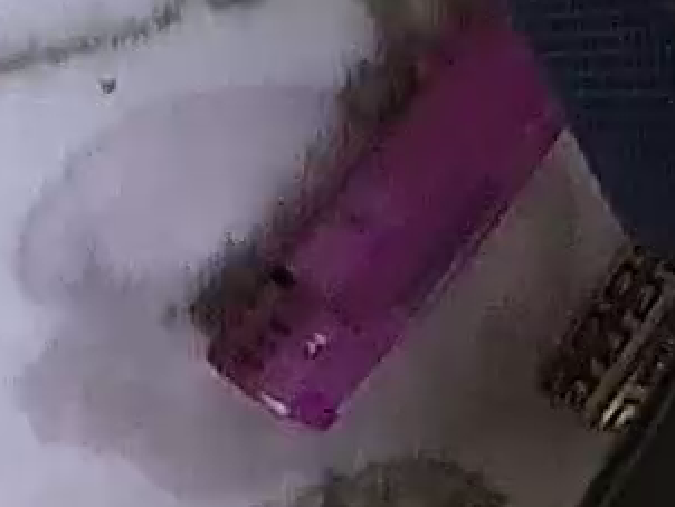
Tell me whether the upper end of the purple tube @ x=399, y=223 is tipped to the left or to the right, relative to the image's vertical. Right
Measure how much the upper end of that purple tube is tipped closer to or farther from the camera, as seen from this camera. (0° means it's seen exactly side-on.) Closer by 2 degrees
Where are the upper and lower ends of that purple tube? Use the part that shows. x=531, y=35 and x=253, y=400
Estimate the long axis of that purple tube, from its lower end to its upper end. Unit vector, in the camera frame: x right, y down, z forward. [0.58, -0.81, -0.07]
